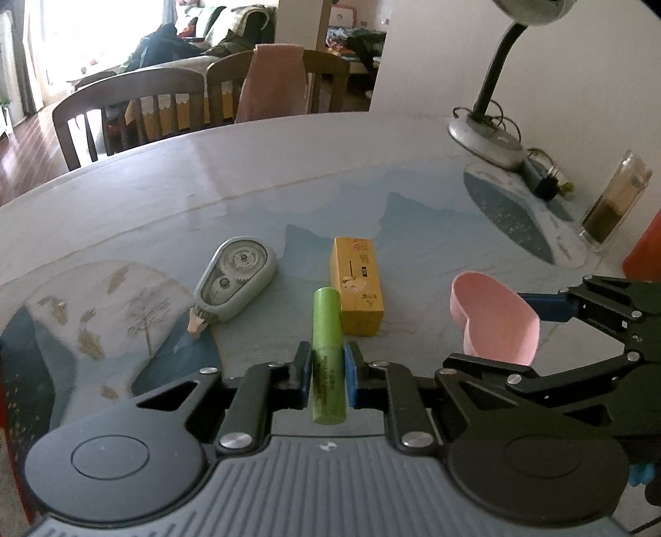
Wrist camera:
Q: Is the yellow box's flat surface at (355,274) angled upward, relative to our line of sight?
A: yes
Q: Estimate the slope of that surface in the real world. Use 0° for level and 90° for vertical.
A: 2°
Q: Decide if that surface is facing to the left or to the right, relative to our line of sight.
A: right
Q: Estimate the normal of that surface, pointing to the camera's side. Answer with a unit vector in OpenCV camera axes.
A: (0.12, -0.65, -0.75)
